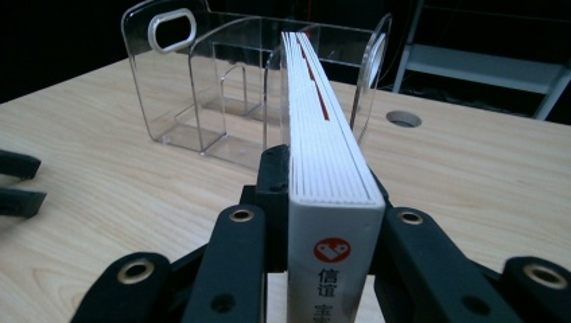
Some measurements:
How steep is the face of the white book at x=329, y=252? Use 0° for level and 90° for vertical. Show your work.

Normal (right, down, forward): (0.00, 0.49, -0.87)
Up: (0.02, -0.79, -0.61)
Result: 82°

